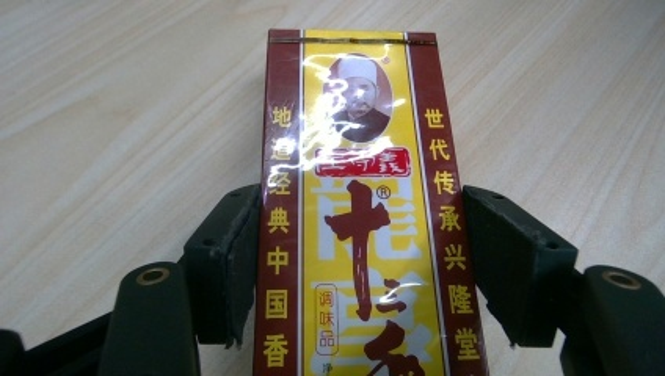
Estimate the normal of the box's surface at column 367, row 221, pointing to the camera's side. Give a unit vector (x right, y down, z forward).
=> x=0.07, y=-0.35, z=-0.94
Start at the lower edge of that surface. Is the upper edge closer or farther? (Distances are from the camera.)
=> farther
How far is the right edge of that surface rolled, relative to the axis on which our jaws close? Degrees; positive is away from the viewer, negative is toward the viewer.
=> 4
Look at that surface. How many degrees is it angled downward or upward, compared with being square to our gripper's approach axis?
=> up by 38°
